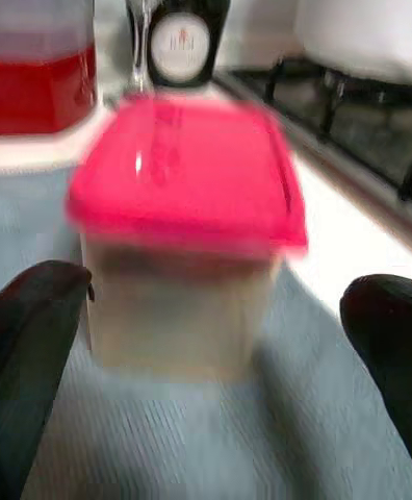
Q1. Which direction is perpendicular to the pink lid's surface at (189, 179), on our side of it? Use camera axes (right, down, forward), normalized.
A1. x=0.14, y=-0.79, z=-0.59

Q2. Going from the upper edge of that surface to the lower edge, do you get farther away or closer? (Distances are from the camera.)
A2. Closer.

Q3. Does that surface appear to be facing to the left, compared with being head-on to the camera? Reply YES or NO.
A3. NO

